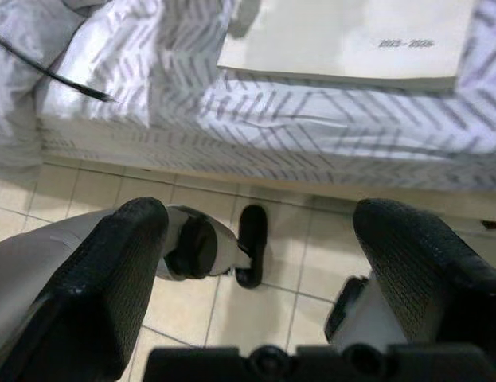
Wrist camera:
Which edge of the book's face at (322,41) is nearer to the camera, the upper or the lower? the lower edge
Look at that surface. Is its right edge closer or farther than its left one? closer
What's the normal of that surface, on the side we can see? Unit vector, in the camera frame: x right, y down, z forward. x=-0.38, y=-0.09, z=-0.92
